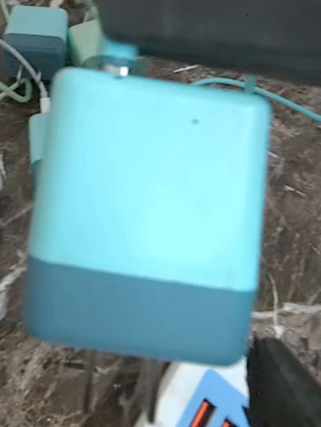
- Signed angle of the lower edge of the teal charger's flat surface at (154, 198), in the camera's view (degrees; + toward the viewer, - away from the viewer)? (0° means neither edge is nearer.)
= -6
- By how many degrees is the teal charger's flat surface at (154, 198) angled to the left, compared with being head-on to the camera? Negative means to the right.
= -8
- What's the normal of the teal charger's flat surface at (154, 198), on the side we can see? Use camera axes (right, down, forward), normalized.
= x=0.14, y=0.12, z=-0.98
